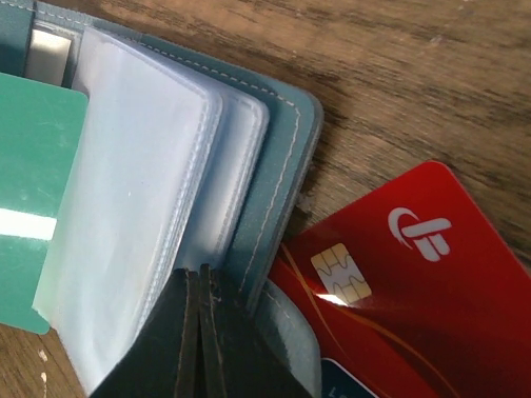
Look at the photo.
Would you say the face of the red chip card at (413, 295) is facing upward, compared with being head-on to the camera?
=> no
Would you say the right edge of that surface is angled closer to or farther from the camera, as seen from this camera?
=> closer
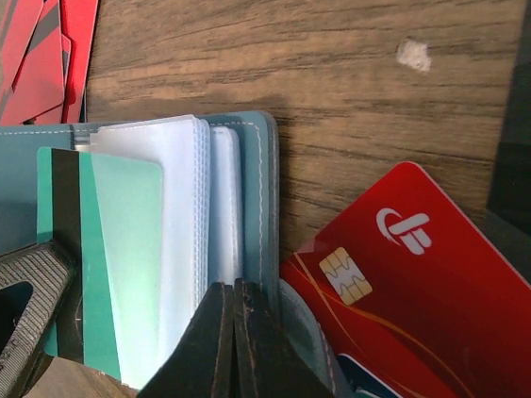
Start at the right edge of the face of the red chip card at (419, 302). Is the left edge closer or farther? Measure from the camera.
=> farther
